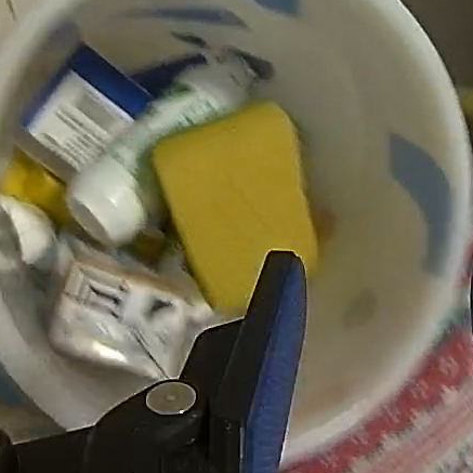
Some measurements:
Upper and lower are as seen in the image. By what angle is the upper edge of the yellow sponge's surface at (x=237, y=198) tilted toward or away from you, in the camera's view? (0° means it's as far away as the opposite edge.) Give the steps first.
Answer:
Normal (right, down, forward): x=0.22, y=0.28, z=-0.93
Result: Toward by 14 degrees
